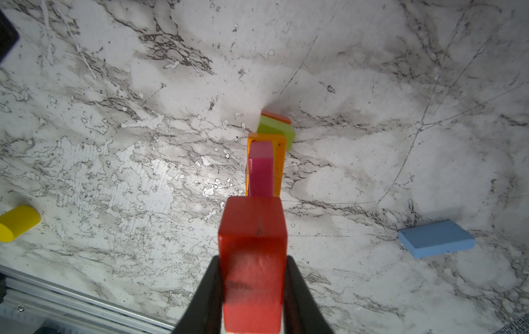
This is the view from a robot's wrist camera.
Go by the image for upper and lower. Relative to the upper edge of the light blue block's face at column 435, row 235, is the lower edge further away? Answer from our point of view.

no

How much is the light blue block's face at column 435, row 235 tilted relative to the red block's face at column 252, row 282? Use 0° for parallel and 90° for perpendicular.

84°

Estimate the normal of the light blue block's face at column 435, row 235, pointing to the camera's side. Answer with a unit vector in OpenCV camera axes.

x=-0.26, y=-0.87, z=-0.41

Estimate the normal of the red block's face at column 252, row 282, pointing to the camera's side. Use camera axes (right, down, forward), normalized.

x=0.01, y=0.32, z=-0.95

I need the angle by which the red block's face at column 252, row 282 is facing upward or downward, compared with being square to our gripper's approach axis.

upward by 10°

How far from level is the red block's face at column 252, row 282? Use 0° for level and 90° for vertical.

6°

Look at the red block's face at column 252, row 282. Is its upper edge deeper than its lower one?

no

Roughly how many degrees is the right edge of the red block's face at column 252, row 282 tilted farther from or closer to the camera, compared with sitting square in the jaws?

closer to the camera by 3°

